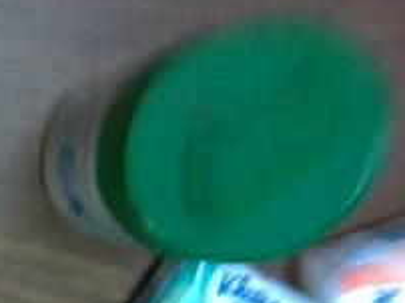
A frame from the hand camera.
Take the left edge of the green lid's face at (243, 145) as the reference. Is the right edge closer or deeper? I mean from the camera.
deeper
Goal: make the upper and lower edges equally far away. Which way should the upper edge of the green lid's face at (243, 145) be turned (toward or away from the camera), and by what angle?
turn it away from the camera by 5°
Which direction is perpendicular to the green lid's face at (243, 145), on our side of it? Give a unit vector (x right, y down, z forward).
(0.41, 0.08, -0.91)
